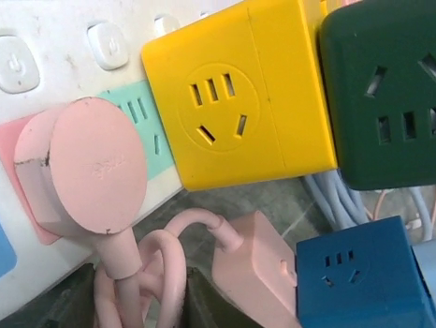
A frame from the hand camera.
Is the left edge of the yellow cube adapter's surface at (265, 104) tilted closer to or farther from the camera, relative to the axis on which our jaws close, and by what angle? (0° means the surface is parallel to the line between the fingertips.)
farther from the camera by 34°

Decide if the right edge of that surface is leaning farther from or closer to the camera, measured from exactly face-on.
closer to the camera

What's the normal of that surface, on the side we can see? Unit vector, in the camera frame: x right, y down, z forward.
(-0.43, 0.29, -0.85)

